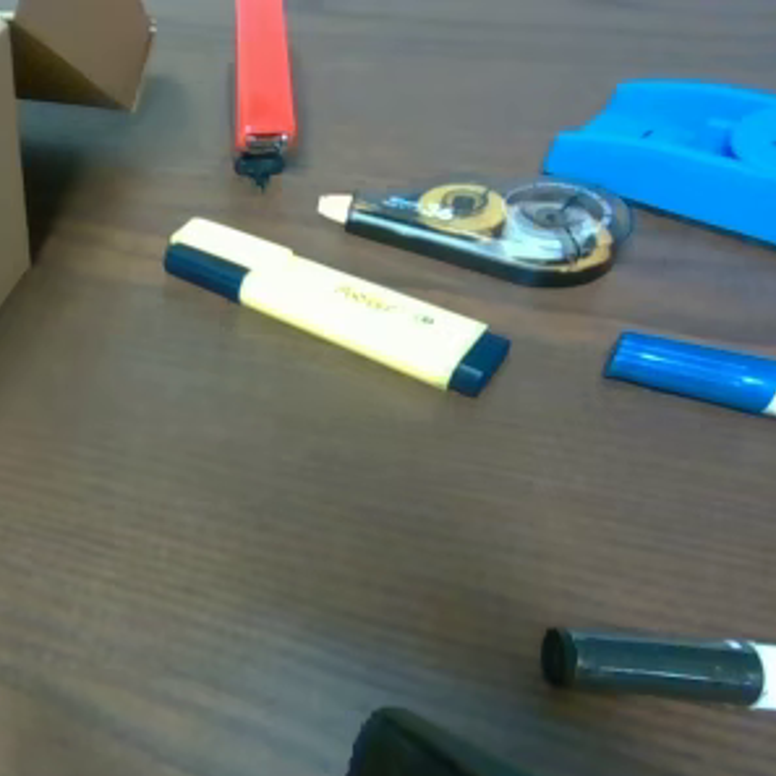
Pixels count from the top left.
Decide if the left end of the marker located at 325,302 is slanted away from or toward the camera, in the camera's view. Away from the camera.
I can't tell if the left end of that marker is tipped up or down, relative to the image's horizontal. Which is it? Up.
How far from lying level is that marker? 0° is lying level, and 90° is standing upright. 0°.
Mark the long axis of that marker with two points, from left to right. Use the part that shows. 172,239 and 495,372
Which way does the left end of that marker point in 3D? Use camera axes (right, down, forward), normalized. x=-0.87, y=-0.45, z=0.19
